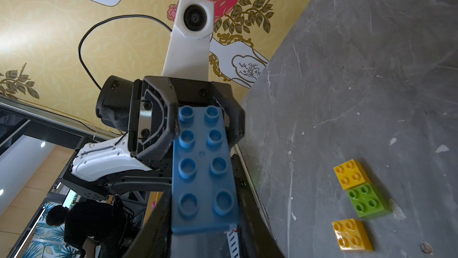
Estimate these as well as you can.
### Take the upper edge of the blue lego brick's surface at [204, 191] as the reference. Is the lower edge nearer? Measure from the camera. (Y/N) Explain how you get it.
Normal (right, down, forward): x=0.18, y=-0.44, z=-0.88
Result: Y

